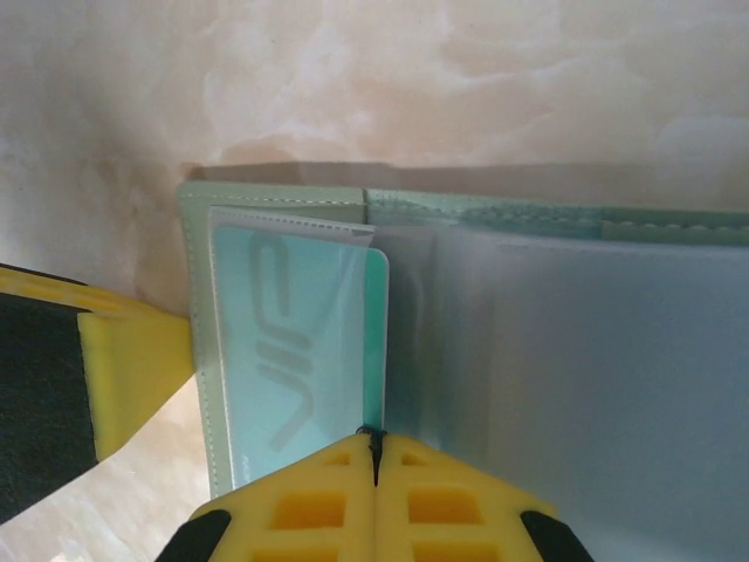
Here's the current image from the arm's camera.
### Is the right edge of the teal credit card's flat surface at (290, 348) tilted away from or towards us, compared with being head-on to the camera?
towards us

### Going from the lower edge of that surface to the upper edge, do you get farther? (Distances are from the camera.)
no

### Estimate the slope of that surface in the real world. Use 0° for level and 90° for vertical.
3 deg

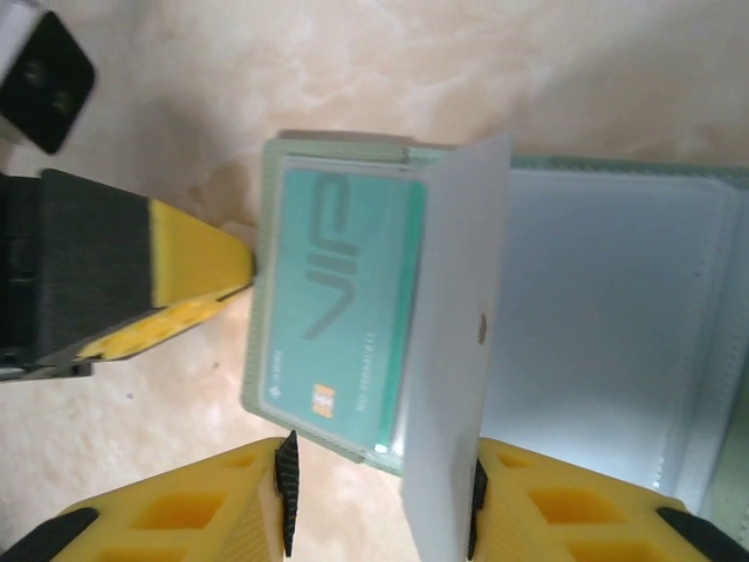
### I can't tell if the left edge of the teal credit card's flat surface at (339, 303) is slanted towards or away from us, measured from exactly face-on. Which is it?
away from us

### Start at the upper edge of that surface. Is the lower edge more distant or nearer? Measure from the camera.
more distant

